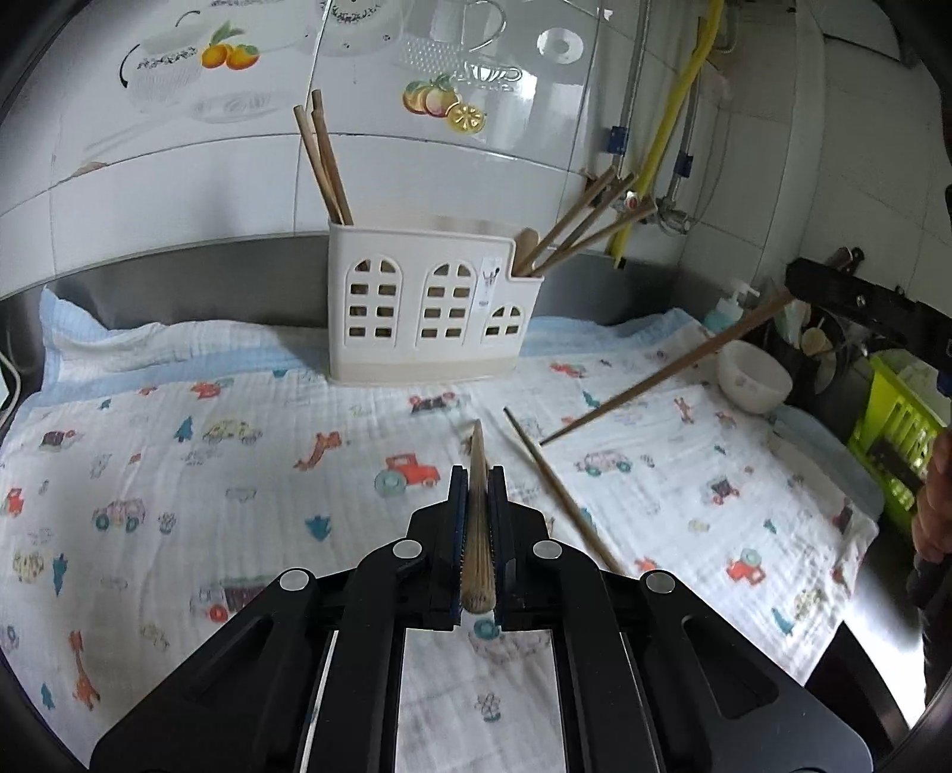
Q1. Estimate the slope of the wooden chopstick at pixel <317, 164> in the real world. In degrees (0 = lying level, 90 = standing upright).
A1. 66°

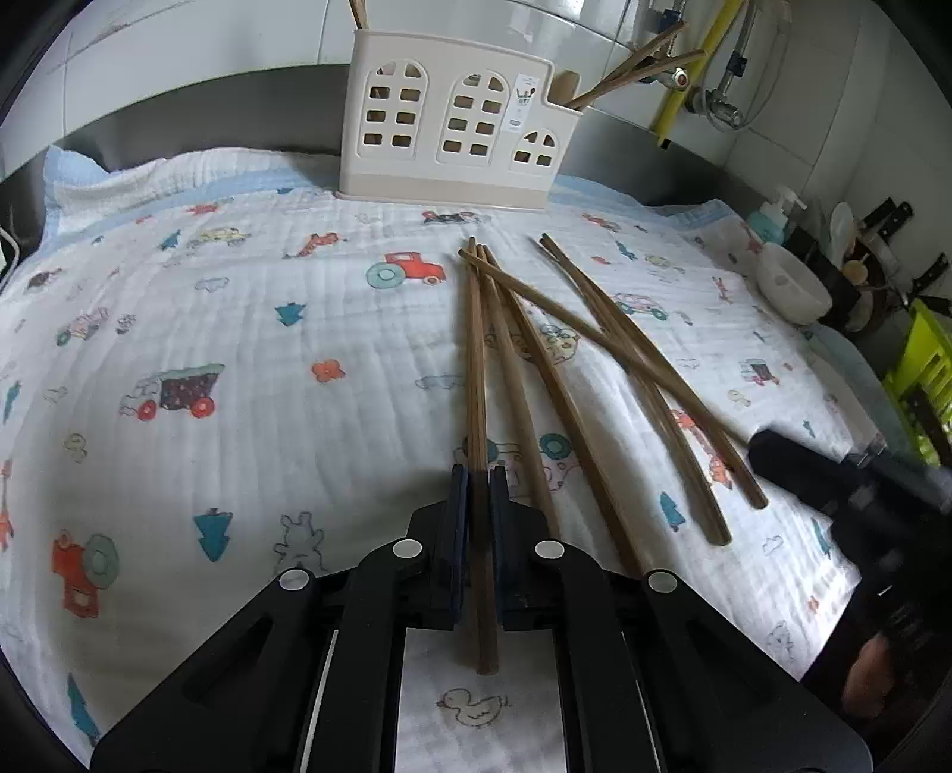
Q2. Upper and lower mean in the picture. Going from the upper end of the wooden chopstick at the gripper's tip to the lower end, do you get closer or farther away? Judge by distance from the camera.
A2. closer

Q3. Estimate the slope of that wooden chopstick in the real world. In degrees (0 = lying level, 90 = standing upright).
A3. 2°

